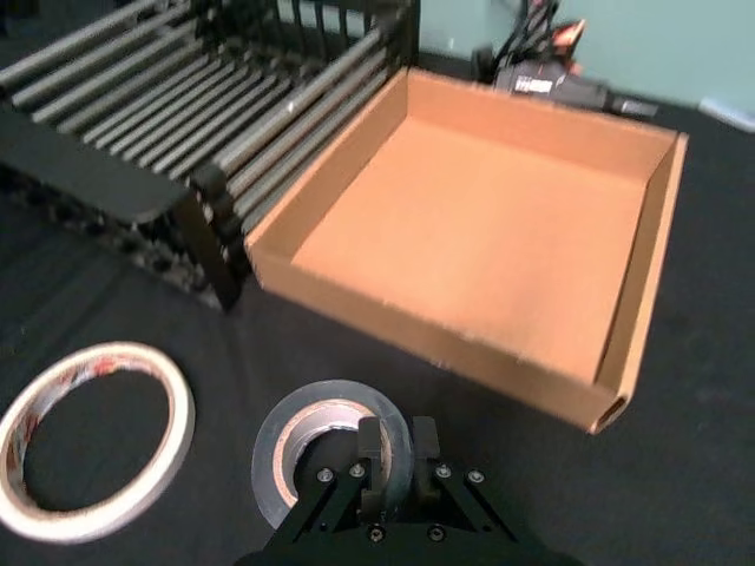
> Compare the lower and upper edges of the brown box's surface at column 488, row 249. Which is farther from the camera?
Upper
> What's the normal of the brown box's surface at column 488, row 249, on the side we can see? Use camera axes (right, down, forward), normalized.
(-0.04, -0.61, -0.79)
